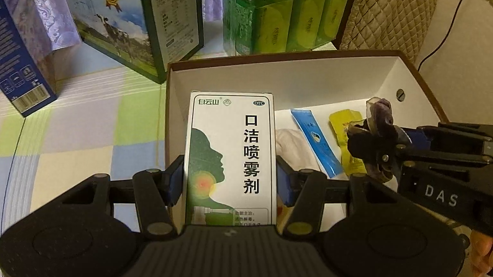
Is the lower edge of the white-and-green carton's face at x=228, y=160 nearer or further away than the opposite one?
Nearer
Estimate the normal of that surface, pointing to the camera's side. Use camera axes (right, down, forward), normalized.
[0.06, -0.29, -0.95]
